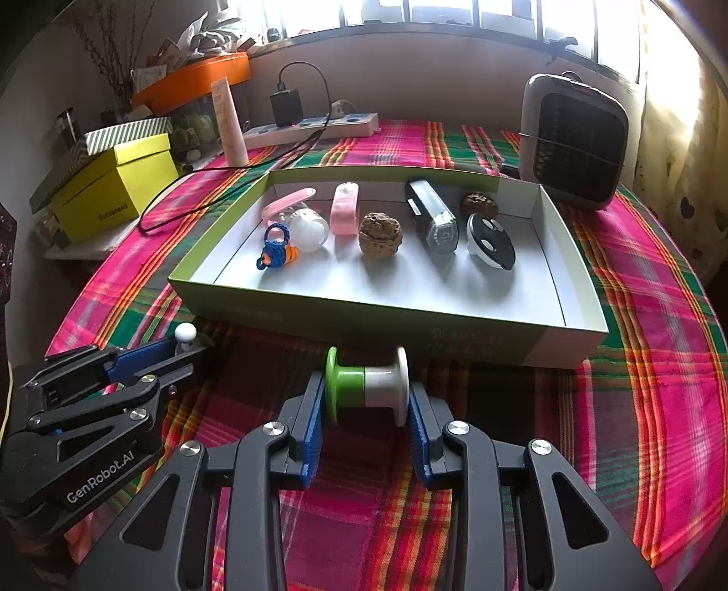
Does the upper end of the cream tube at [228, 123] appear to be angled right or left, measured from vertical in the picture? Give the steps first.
Ends: upper [217, 79]; lower [240, 168]
Result: left
